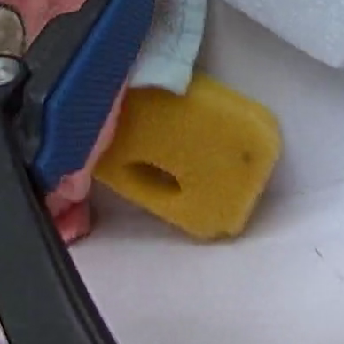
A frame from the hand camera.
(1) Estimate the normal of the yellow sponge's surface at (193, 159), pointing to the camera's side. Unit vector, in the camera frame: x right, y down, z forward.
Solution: [-0.29, 0.40, -0.87]
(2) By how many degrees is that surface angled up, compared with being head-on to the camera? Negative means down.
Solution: -23
